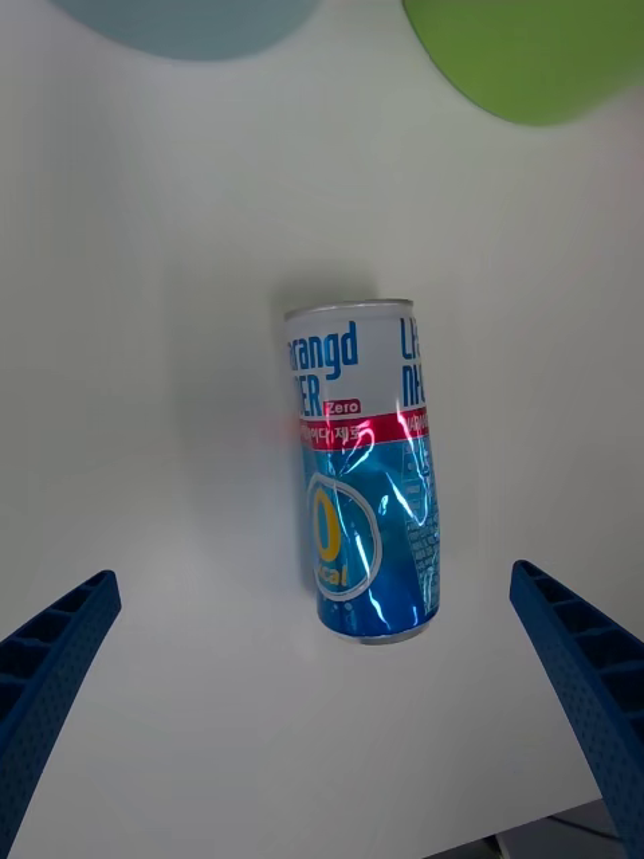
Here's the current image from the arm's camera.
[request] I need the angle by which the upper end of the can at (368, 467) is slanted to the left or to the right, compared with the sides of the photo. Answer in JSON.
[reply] {"direction": "left", "degrees": 6}
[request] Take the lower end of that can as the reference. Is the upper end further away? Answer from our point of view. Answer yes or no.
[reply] no
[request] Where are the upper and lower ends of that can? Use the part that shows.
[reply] (349, 302) and (386, 641)
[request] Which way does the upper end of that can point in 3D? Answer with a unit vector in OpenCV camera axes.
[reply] (-0.12, -0.99, -0.11)
